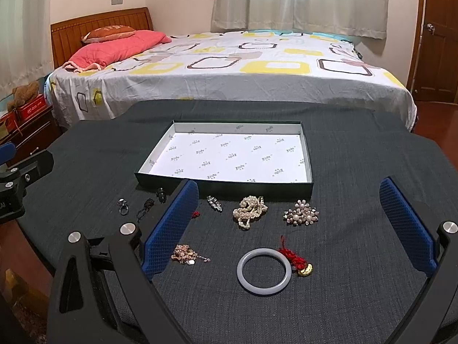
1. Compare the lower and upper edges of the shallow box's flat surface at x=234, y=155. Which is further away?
upper
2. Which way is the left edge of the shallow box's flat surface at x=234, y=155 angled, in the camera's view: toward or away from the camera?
away
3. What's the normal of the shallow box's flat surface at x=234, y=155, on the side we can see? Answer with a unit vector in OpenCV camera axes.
(-0.12, -0.75, -0.65)
